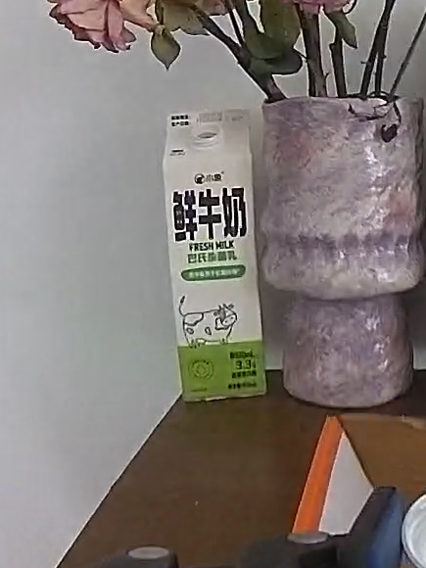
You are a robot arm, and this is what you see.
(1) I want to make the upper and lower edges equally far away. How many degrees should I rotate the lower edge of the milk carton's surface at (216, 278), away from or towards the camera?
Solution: turn it 12 degrees towards the camera
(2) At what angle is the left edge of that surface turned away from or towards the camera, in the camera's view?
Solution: 3 degrees away
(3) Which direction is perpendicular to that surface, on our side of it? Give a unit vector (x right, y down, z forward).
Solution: x=-0.05, y=0.22, z=-0.97
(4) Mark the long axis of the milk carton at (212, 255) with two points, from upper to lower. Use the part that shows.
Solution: (206, 112) and (223, 398)
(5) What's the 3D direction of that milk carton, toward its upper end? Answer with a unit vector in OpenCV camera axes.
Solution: x=-0.07, y=-0.98, z=-0.20
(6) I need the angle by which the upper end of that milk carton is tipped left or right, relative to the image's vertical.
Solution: 3 degrees left
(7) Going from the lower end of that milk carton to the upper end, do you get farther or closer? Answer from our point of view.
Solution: closer
